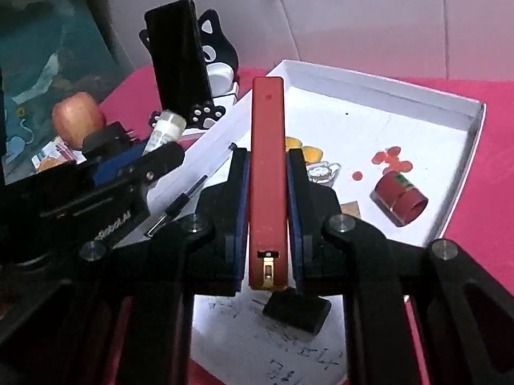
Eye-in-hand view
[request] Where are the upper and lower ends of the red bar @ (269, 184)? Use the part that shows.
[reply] (268, 77) and (269, 289)
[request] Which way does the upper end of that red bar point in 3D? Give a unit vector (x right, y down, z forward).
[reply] x=0.02, y=-0.93, z=0.38
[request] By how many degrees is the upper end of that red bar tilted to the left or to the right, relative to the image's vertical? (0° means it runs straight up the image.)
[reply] 0 deg
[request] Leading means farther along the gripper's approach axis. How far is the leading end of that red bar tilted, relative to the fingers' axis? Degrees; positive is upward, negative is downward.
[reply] 32
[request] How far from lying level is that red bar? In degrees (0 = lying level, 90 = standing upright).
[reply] 12 deg
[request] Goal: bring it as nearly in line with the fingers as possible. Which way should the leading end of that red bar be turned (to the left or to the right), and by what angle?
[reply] 0 deg
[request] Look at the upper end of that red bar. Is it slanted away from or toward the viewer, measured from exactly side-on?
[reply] away
